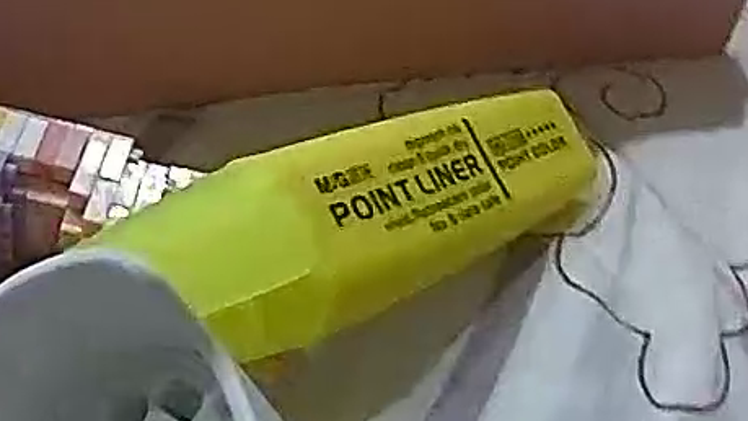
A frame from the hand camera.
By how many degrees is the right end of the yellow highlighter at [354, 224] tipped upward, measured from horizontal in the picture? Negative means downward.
20
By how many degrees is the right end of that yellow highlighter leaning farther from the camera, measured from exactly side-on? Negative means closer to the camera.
48
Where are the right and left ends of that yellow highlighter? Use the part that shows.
[587, 139] and [119, 308]
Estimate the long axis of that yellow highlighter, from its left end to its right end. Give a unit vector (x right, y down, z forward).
[0.65, -0.23, 0.72]
